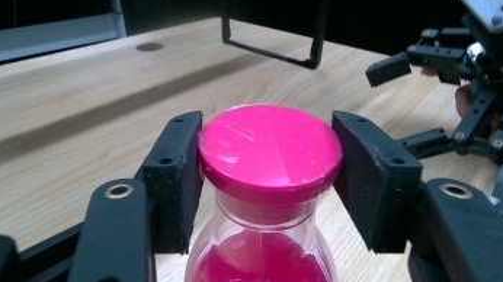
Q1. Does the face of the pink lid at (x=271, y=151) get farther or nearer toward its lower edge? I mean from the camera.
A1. Nearer

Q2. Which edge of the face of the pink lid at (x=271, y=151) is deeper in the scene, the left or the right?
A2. Right

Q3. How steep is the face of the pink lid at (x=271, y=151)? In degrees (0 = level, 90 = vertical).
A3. 3 degrees

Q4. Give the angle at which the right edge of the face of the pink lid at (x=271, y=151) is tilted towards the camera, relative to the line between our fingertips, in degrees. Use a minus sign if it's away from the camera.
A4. -3

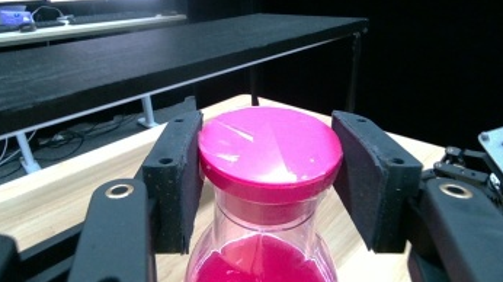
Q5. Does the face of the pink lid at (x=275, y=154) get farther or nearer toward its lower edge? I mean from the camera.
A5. Nearer

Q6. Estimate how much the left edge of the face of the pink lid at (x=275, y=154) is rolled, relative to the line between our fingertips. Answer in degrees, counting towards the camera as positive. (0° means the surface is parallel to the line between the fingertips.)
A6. 1

